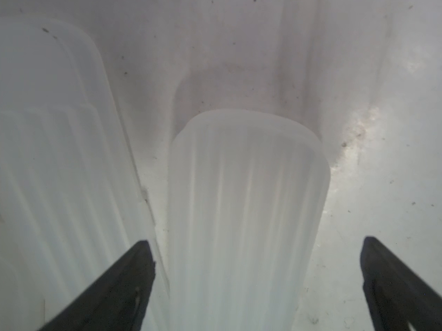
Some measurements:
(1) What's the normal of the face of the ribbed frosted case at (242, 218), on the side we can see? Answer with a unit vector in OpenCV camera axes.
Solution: [-0.21, 0.51, -0.83]
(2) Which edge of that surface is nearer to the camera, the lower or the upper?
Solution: Upper
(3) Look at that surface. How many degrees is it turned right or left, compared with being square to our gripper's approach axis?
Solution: 5° left
